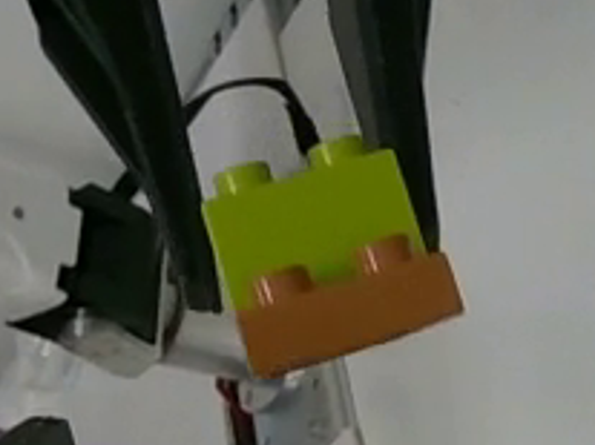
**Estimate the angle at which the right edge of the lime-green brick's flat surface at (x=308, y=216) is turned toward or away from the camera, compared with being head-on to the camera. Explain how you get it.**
Normal (right, down, forward): [-0.02, -0.31, -0.95]
Result: Toward the camera by 1°.

